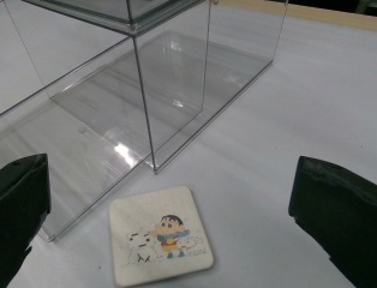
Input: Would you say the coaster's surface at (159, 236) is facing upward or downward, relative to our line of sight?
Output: upward
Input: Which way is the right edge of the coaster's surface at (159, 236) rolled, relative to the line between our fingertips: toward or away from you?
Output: toward me
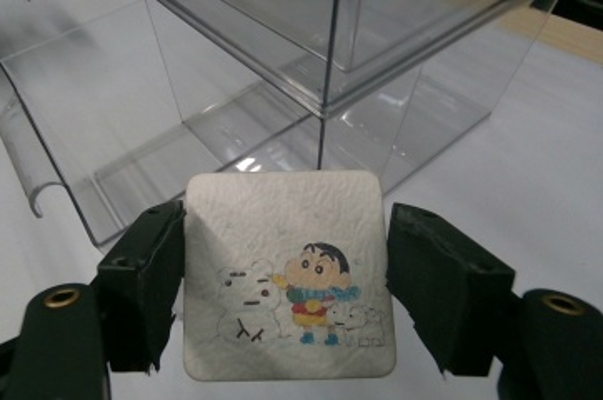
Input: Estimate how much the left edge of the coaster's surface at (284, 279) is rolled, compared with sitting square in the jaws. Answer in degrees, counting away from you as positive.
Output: 4
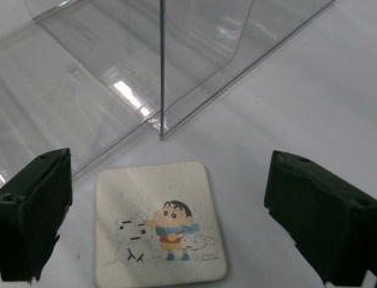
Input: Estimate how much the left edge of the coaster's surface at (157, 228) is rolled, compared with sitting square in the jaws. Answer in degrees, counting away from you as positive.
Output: 4
